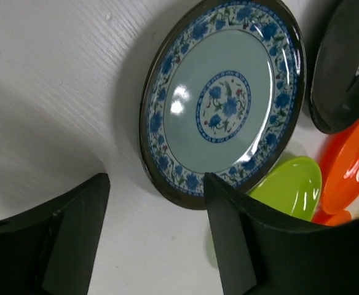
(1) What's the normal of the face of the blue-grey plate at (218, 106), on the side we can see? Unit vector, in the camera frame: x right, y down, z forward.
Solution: [0.55, 0.34, -0.76]
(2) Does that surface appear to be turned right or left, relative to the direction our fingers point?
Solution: Right.
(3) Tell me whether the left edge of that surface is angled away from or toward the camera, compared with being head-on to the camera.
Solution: Toward the camera.
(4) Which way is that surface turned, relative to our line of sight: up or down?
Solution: Down.
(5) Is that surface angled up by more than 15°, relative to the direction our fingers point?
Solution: Yes.
